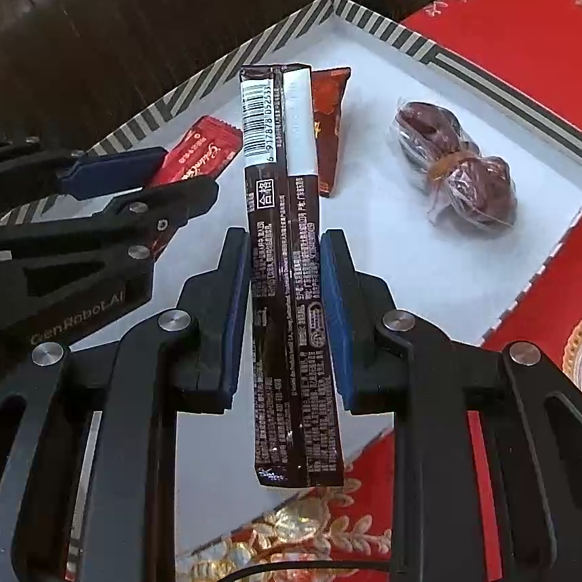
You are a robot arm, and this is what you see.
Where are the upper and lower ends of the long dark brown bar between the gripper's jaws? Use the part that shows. [272, 64] and [302, 489]
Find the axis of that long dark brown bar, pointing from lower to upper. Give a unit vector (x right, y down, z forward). [-0.07, -0.99, 0.15]
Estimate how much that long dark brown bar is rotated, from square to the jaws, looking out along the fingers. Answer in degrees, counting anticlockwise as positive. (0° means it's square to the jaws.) 5
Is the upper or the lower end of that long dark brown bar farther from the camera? upper
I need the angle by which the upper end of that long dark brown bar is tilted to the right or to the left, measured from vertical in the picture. 4 degrees left
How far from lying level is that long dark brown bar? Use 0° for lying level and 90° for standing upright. 11 degrees
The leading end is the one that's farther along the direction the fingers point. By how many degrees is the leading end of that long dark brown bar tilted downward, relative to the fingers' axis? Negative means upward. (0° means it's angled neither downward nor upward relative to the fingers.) -46
